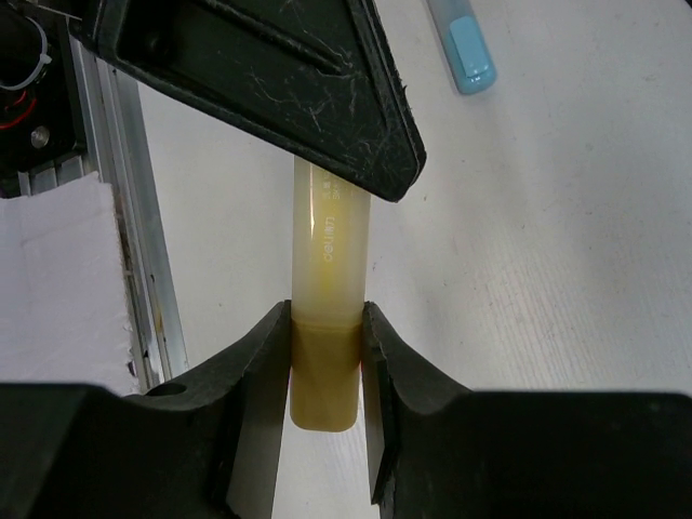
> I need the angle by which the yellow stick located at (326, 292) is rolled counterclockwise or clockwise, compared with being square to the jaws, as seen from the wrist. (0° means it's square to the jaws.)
3 deg clockwise
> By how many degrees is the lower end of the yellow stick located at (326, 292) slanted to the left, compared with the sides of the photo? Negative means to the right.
2
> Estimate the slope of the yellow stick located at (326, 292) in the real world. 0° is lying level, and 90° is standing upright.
16 deg
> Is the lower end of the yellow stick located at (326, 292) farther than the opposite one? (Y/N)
Y
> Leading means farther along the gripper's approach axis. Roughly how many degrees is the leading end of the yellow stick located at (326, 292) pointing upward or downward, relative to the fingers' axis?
50 deg upward
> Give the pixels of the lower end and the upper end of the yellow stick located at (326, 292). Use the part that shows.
(320, 431) and (332, 158)
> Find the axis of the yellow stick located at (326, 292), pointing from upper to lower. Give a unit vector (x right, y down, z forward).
[-0.05, 0.98, 0.18]
